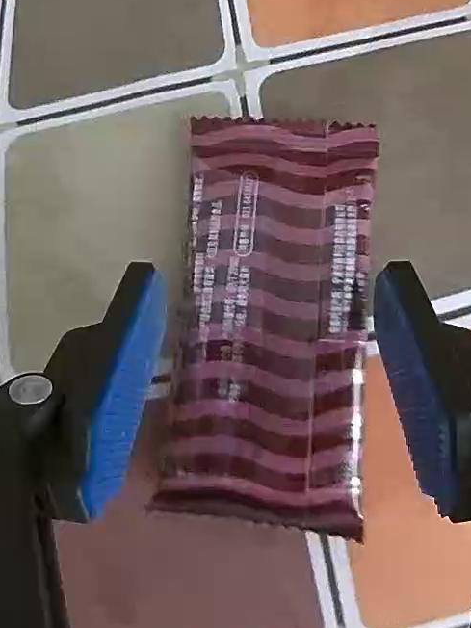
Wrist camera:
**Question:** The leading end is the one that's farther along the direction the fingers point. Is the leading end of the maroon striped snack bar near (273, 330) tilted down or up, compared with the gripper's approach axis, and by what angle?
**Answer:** 48° up.

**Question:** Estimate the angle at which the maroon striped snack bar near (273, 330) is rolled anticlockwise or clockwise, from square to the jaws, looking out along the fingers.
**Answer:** 5° clockwise.

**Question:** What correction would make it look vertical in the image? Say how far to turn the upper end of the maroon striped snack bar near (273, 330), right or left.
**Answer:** Turn it 4° left.

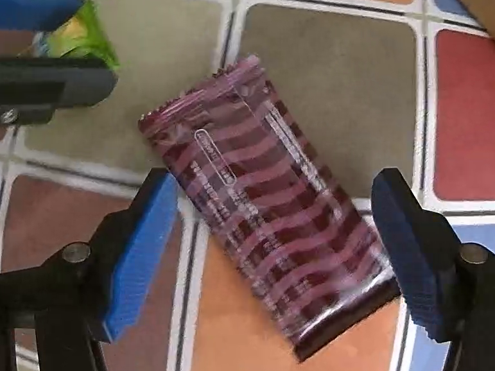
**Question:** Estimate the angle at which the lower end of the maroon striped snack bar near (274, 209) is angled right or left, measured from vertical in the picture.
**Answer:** 32° right.

